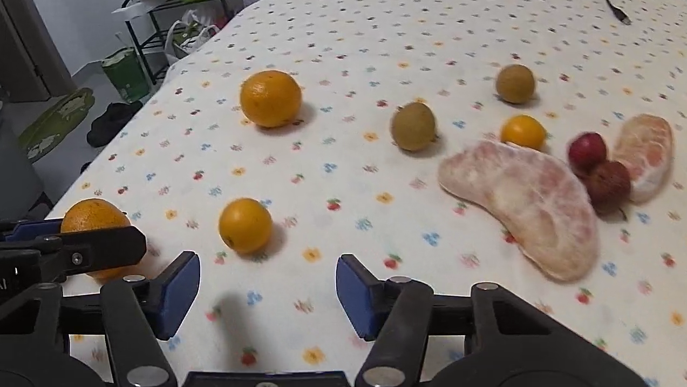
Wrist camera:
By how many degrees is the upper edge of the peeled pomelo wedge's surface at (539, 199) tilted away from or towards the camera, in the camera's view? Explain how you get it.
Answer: Normal (right, down, forward): x=-0.44, y=-0.47, z=-0.77
Result: Away by 27°.
